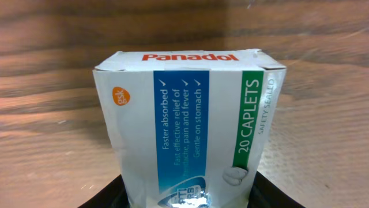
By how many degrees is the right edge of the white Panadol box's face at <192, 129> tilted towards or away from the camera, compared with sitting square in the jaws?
away from the camera by 1 degree
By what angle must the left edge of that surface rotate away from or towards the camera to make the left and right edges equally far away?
turn it away from the camera by 3 degrees
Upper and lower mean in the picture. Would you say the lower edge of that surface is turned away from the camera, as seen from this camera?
yes
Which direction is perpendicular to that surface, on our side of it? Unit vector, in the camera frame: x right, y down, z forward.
(0.01, 0.38, -0.92)
